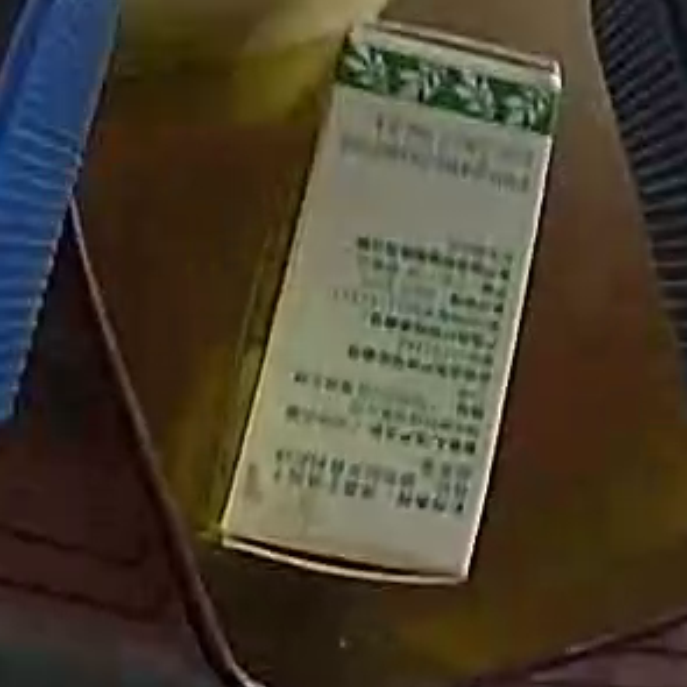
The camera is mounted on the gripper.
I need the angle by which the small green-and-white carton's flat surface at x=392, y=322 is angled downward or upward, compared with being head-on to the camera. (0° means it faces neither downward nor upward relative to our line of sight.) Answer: 6° up.
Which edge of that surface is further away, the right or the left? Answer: Right.
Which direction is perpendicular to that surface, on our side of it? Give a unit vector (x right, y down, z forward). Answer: (0.23, -0.09, -0.97)
